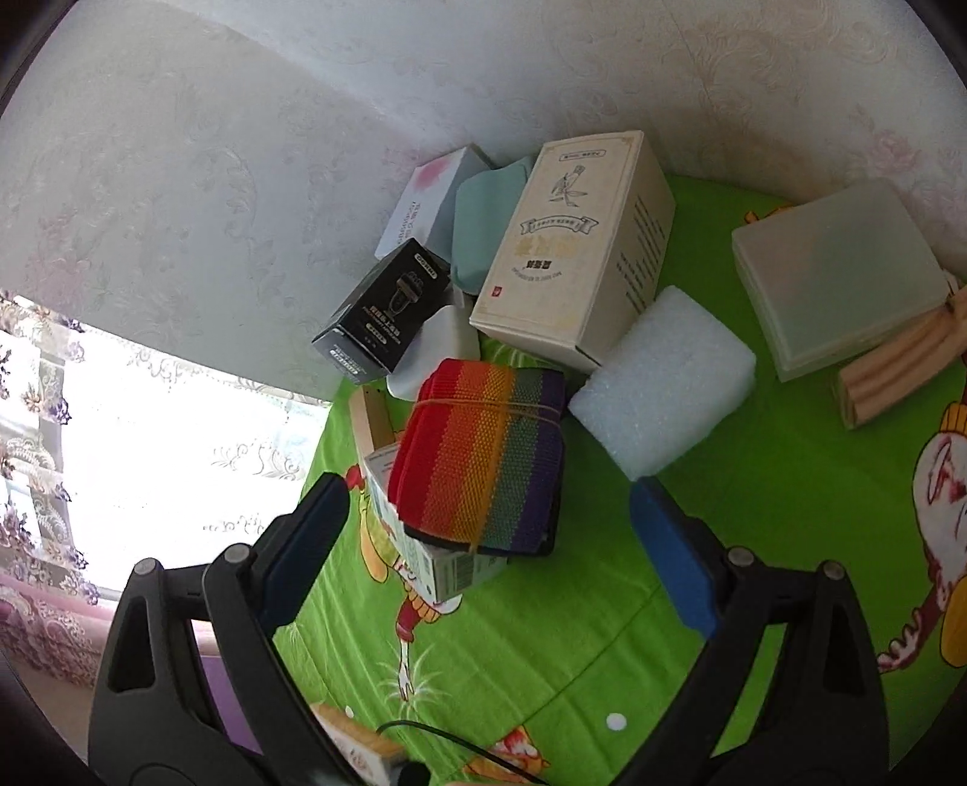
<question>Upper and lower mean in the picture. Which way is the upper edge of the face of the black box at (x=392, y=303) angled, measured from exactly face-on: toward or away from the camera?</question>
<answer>away from the camera</answer>
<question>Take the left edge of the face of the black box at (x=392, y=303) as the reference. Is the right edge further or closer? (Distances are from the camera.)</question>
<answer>further</answer>
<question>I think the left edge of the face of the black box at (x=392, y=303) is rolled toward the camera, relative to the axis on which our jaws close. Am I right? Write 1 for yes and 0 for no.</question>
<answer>1</answer>
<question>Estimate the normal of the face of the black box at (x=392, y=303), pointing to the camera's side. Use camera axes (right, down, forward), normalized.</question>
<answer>x=0.72, y=-0.15, z=-0.68</answer>
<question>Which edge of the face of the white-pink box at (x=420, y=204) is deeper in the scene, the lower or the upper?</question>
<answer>the upper edge</answer>
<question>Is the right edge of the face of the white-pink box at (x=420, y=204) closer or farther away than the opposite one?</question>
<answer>closer</answer>
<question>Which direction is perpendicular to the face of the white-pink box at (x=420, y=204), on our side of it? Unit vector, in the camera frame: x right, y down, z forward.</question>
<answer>x=-0.63, y=-0.23, z=-0.74</answer>
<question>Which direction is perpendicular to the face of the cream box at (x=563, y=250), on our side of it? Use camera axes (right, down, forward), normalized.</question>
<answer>x=-0.62, y=-0.22, z=-0.75</answer>
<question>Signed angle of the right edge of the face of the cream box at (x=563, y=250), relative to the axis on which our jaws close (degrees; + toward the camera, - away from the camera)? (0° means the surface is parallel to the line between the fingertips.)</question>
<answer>38</answer>
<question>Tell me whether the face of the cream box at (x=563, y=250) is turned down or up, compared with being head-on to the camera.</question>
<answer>up</answer>
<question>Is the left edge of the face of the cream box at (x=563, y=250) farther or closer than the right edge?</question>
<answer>farther</answer>
